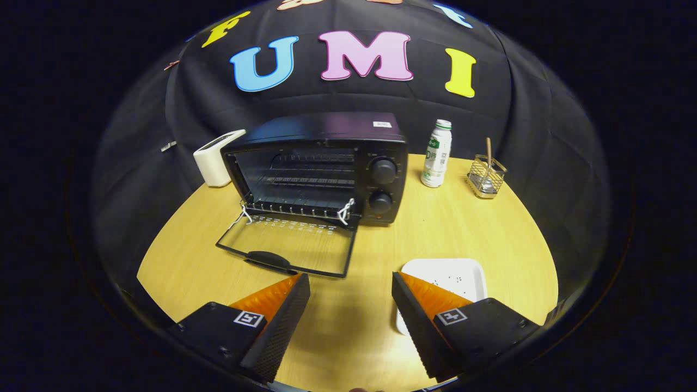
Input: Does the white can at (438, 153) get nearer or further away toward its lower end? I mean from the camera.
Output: further away
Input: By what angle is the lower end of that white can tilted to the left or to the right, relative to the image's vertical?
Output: left by 11 degrees
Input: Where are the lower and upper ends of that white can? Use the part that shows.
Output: (430, 186) and (443, 119)
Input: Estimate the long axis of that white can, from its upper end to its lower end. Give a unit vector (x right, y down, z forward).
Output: x=0.03, y=0.82, z=0.57
